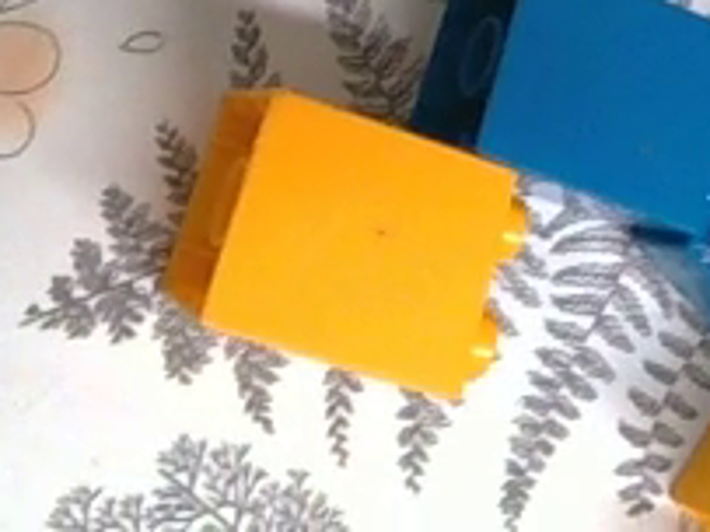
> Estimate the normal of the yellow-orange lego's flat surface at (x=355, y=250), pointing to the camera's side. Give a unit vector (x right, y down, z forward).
(0.24, 0.17, -0.95)
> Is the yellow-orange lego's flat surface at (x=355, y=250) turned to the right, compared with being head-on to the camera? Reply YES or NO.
YES
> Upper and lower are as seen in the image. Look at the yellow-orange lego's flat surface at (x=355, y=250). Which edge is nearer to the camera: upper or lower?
Upper.
